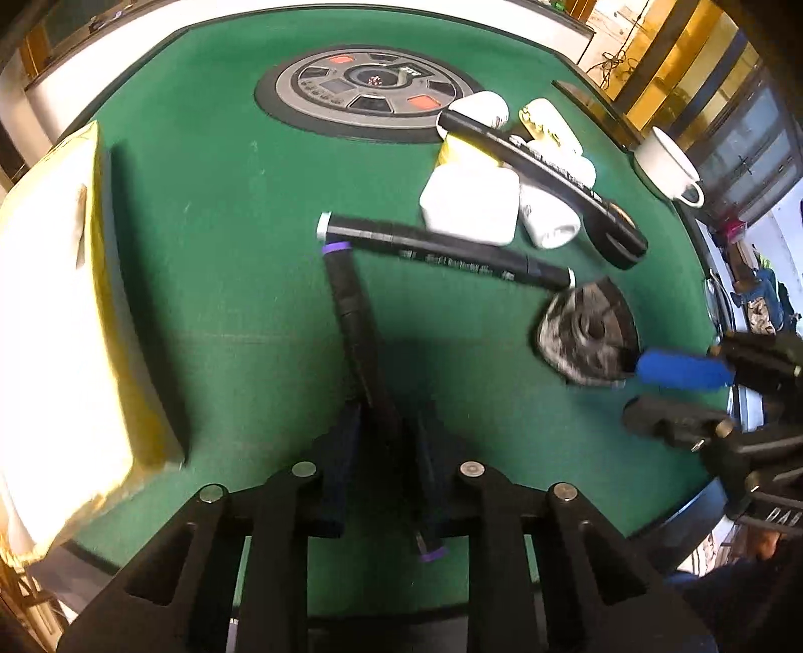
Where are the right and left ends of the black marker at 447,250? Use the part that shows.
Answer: 574,286 and 317,226
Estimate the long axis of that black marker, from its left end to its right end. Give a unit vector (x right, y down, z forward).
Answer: [0.98, 0.17, 0.13]
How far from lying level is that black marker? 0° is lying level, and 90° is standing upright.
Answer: 0°
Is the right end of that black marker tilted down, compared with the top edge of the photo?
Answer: yes
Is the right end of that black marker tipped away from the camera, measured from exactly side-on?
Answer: yes
